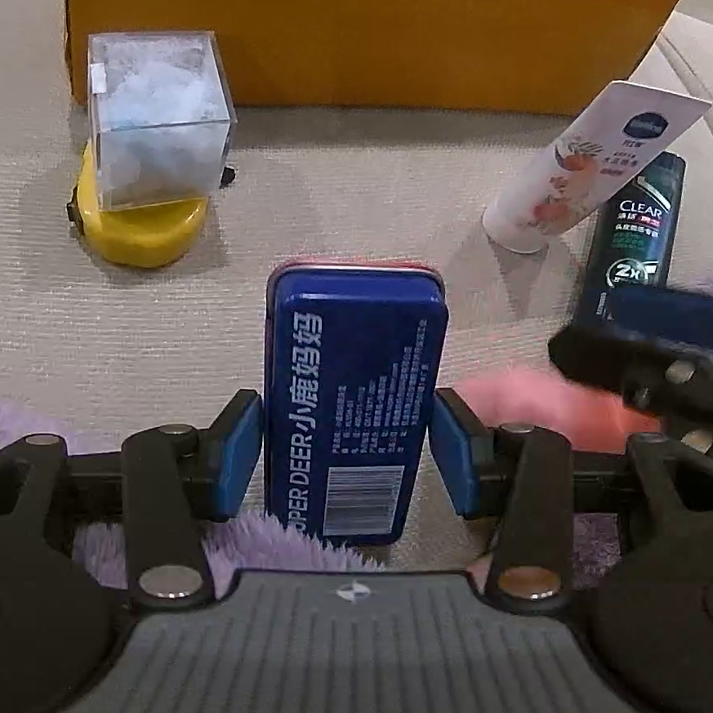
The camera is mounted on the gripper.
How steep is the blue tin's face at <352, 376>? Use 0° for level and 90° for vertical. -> 47°
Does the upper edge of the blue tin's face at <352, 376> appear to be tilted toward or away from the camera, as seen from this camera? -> Toward the camera
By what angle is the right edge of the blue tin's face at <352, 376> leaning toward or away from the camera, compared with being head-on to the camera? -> 5° away from the camera
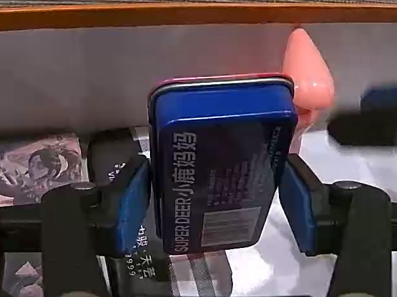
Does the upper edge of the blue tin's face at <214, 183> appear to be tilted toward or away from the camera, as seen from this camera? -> Toward the camera
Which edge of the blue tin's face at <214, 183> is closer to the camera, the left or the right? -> The left edge
